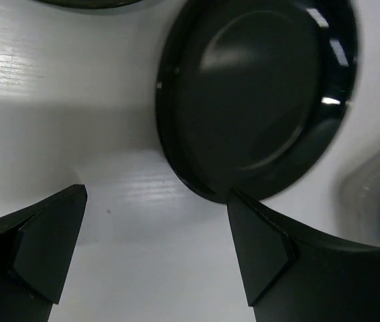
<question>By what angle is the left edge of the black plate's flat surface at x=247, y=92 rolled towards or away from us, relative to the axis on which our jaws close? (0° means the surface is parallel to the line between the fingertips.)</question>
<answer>towards by 21°</answer>
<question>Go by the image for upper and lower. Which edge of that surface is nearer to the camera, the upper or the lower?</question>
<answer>upper</answer>
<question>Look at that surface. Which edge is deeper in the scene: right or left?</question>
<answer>right</answer>
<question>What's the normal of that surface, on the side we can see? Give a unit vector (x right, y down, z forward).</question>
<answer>x=0.43, y=0.32, z=-0.84</answer>
